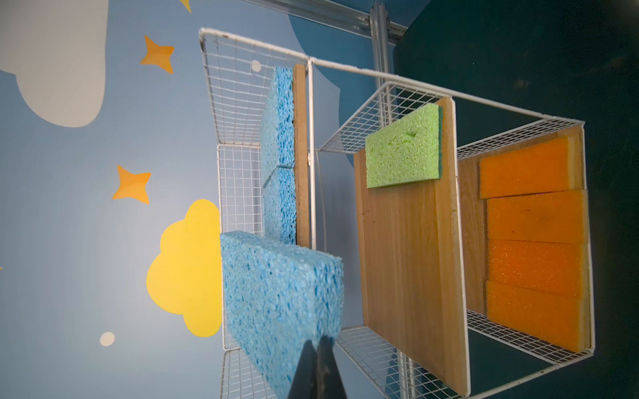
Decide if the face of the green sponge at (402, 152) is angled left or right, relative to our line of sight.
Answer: left
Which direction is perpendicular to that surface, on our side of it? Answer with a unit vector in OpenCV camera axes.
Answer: x=-0.92, y=0.04, z=-0.38
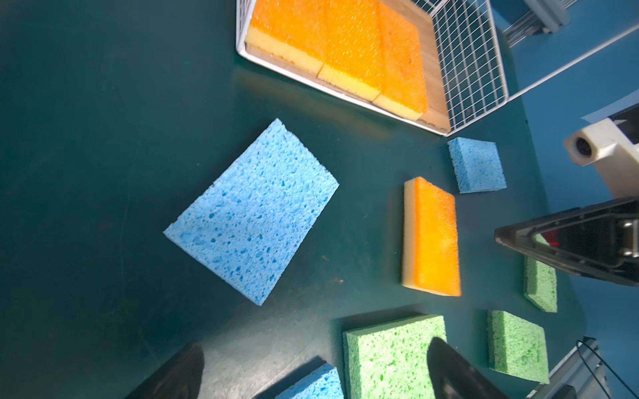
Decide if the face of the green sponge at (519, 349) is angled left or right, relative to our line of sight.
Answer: right
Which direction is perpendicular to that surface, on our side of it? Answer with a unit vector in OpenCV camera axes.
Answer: x=0.48, y=-0.29, z=-0.83
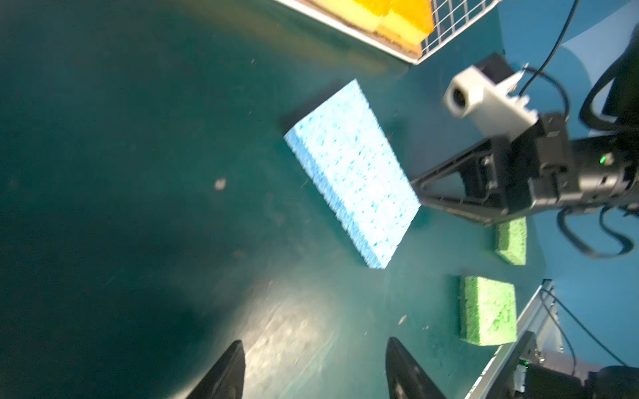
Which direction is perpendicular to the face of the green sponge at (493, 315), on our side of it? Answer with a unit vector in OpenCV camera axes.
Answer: x=0.56, y=-0.19, z=-0.80
